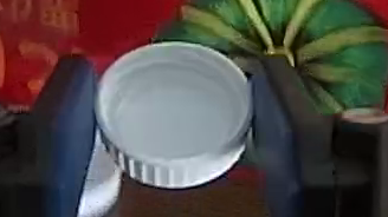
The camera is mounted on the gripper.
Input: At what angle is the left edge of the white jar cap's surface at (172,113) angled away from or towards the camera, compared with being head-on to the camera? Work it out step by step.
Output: Normal (right, down, forward): (0.02, -0.61, -0.79)
Result: 0 degrees
